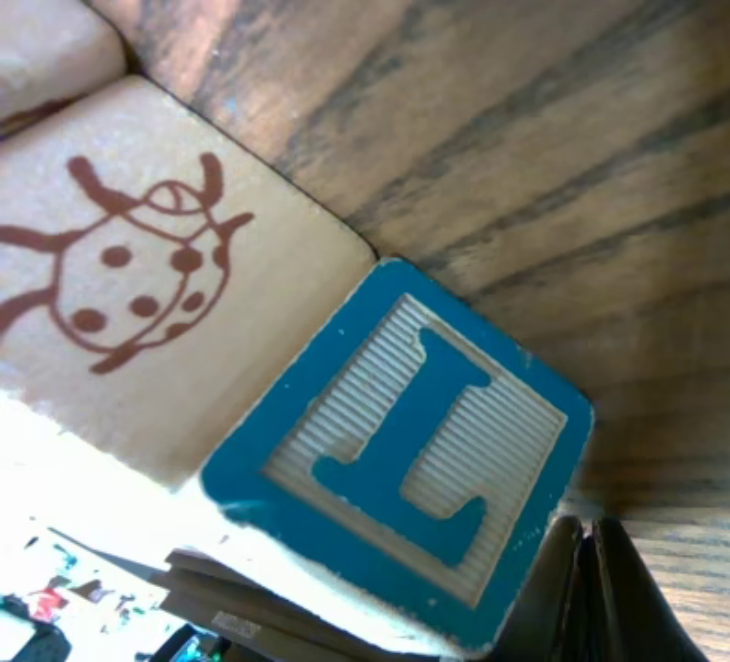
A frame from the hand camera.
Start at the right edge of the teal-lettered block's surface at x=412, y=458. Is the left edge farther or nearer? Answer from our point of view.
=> nearer
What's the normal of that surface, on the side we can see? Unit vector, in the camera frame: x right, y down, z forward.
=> [0.20, -0.27, -0.94]
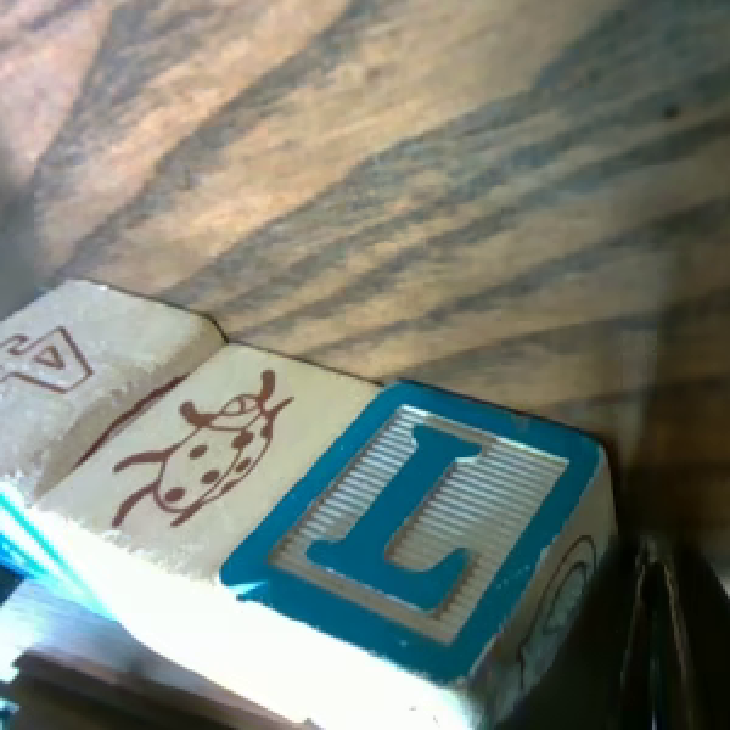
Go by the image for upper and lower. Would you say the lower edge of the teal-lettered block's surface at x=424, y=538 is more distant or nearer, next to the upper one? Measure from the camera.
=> nearer
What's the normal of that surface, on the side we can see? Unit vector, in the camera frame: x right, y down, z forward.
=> [-0.32, -0.67, -0.66]
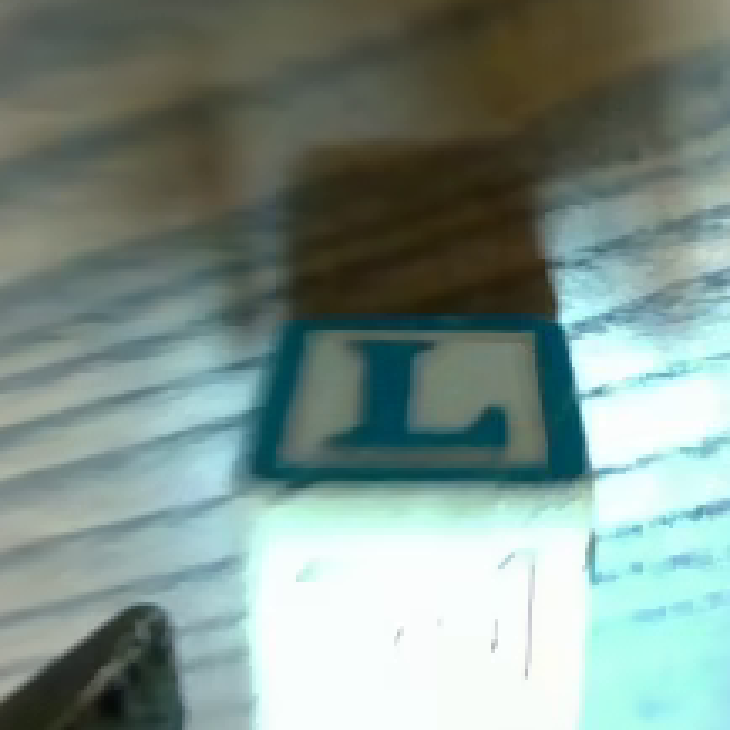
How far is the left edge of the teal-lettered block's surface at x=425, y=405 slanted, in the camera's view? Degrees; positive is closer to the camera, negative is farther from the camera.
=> -3
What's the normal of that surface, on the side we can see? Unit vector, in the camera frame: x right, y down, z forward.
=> [-0.06, -0.84, -0.54]
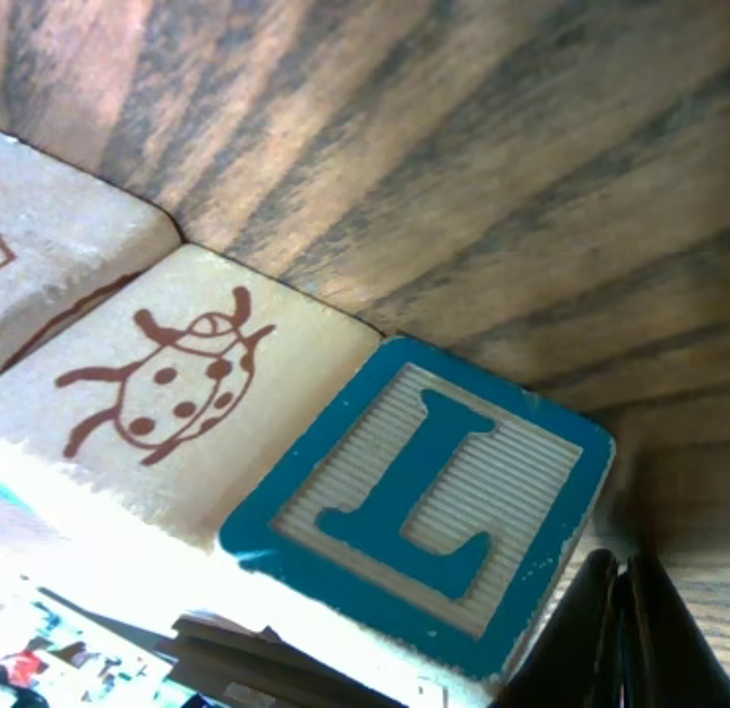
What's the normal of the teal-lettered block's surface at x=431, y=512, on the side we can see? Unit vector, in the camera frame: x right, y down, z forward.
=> [-0.11, -0.50, -0.86]
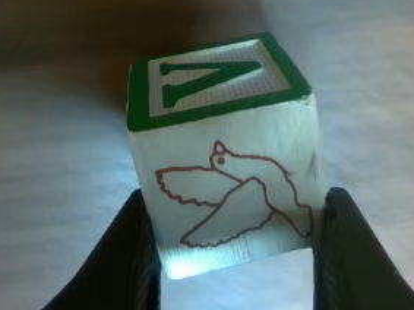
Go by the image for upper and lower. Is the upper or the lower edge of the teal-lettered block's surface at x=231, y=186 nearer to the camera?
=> upper
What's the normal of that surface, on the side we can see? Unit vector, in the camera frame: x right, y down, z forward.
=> [0.06, 0.51, -0.86]
